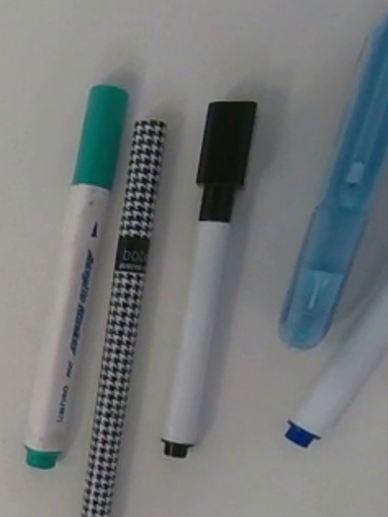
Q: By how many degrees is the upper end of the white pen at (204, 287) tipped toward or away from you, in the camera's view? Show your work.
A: Ends: upper (232, 102); lower (177, 457)
Axis, lower to upper (right, down, forward): (0.11, -0.99, 0.04)
Result: 0 degrees
